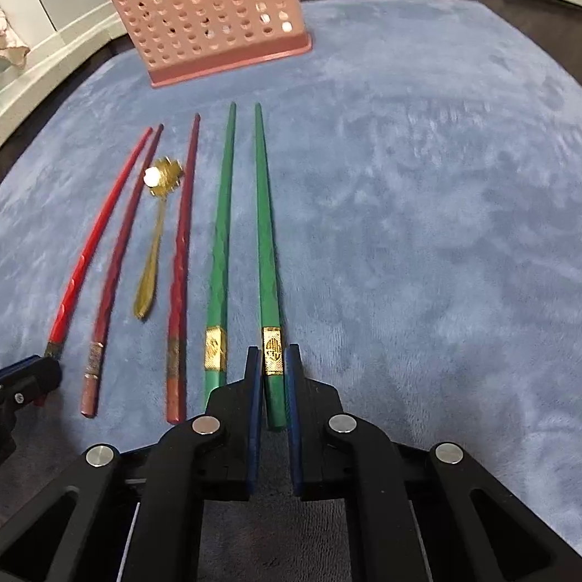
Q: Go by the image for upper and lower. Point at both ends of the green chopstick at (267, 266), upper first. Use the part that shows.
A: (258, 103) and (277, 429)
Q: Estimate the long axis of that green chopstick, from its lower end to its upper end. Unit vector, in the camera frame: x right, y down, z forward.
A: [-0.09, -0.83, 0.54]
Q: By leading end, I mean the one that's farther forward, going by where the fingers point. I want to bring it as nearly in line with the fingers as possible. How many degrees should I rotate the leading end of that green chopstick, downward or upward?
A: turn it 39° down
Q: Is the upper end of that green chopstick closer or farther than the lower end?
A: farther
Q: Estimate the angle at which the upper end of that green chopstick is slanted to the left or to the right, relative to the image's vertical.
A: 3° left
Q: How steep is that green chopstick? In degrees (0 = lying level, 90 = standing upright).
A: 3°
